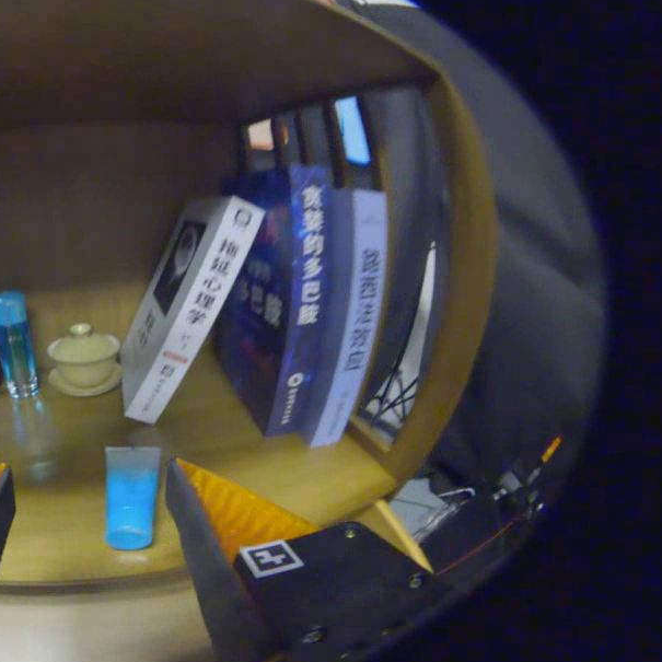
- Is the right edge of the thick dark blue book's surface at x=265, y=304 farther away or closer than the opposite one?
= Closer
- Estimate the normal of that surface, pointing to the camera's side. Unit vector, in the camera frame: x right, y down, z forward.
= [-0.80, 0.07, -0.60]
